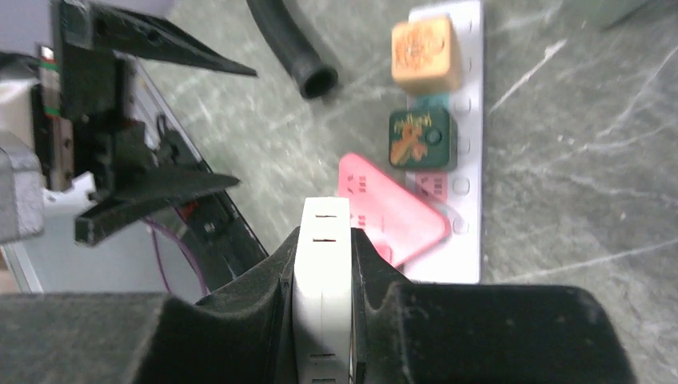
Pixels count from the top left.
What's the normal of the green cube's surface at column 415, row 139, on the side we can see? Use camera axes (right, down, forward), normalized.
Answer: [-0.45, -0.01, -0.89]
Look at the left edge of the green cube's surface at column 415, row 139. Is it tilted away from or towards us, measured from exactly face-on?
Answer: away
